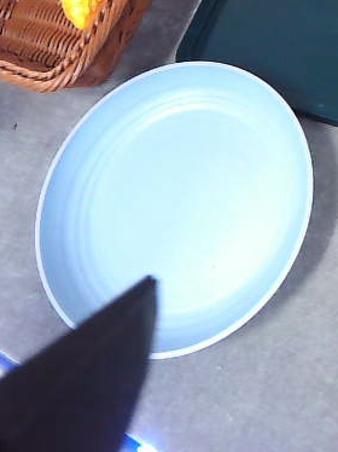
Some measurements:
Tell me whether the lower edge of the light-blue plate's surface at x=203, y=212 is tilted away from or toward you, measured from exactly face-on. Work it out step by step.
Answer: Normal (right, down, forward): [-0.48, -0.25, -0.84]
Result: Toward me.
